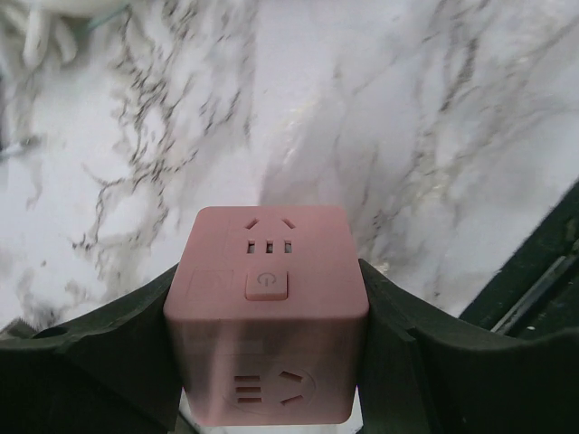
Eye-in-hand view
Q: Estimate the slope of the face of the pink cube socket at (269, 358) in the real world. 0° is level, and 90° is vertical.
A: 17°
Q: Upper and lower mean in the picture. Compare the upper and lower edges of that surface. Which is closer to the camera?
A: upper
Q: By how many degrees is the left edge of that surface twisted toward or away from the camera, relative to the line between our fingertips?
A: 1° toward
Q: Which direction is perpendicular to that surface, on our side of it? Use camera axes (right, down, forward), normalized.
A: (0.01, 0.49, -0.87)
